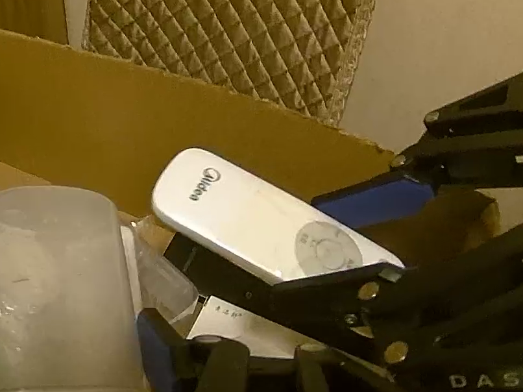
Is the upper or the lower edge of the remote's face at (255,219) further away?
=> the upper edge
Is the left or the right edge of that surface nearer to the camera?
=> the left edge
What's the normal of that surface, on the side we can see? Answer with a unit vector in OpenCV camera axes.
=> (0.29, -0.56, -0.78)
